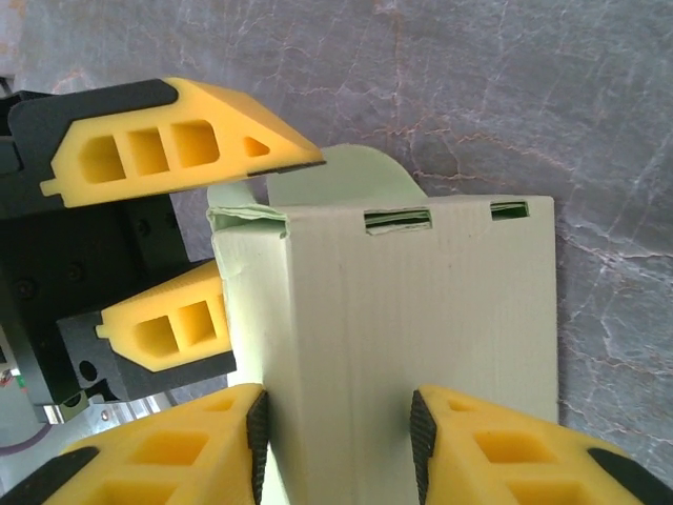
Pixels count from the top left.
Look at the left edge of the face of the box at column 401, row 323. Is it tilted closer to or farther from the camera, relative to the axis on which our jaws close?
closer
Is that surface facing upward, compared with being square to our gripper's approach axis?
yes
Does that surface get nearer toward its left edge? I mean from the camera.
yes
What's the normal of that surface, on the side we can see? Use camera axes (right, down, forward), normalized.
[0.58, 0.02, -0.81]
